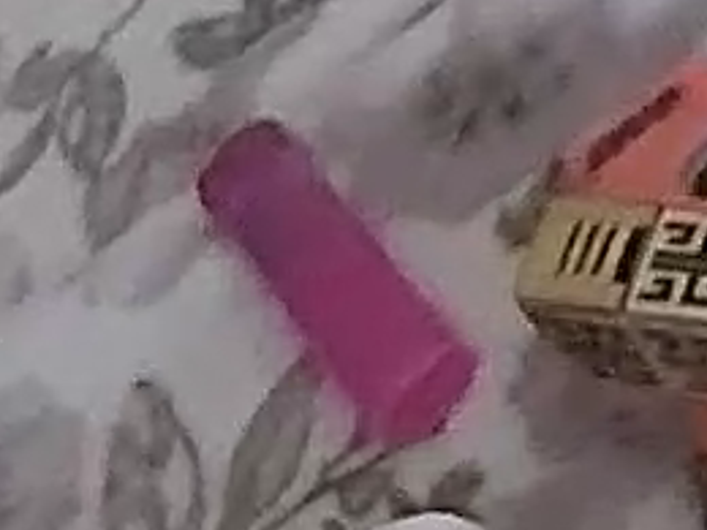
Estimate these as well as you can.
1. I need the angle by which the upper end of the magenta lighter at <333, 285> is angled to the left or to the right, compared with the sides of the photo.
left by 38 degrees
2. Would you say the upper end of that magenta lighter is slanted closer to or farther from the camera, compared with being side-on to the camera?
farther
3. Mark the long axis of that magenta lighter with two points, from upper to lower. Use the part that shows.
<224, 140> and <447, 427>
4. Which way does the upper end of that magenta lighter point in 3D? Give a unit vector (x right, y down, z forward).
x=-0.44, y=-0.51, z=0.74
